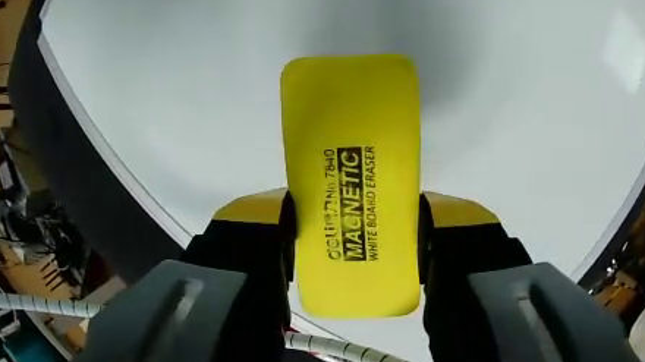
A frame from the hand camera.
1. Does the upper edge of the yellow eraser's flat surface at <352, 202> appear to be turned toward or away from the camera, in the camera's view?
toward
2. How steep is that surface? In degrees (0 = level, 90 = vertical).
3 degrees
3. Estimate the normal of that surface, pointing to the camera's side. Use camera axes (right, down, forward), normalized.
(-0.15, 0.26, -0.95)
